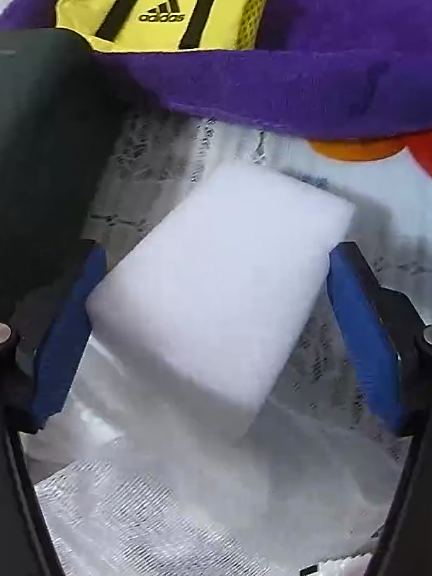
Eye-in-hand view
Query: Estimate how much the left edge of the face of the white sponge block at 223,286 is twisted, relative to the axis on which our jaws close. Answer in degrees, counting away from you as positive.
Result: -4
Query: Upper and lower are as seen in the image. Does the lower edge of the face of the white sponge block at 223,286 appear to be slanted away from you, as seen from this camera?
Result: no
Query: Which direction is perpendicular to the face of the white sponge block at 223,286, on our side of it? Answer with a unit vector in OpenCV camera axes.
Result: [0.06, -0.55, -0.83]
